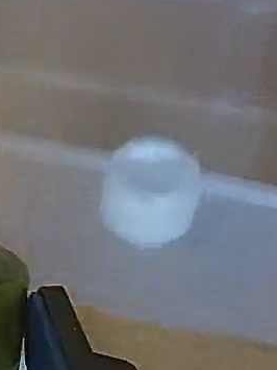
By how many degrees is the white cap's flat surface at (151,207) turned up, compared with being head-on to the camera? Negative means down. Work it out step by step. Normal (right, down, forward): [-0.15, 0.72, -0.67]
Result: -49
